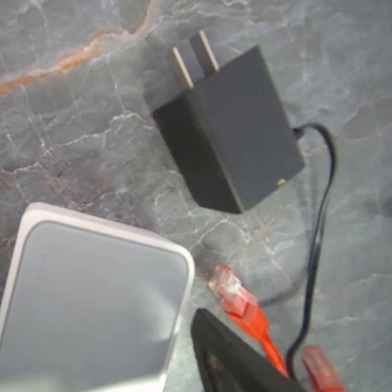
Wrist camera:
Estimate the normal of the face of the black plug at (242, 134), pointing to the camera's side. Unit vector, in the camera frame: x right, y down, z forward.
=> (0.59, 0.11, -0.80)
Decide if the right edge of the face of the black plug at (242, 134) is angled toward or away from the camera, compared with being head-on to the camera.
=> Away from the camera
